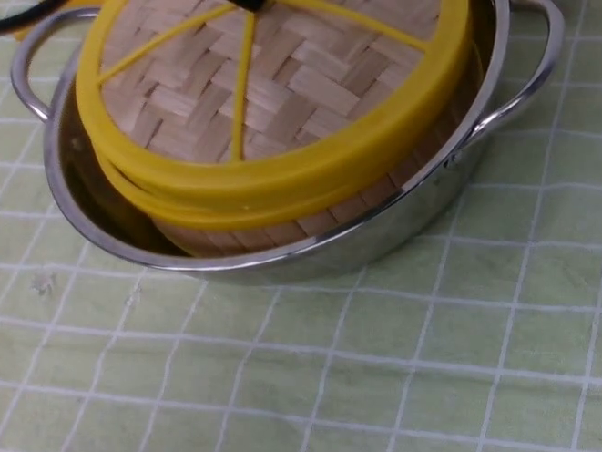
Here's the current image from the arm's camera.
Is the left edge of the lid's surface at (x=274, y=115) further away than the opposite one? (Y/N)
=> Y
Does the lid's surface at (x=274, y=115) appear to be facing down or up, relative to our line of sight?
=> Up
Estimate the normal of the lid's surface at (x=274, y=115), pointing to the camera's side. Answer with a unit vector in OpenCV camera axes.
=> (-0.37, -0.44, -0.82)
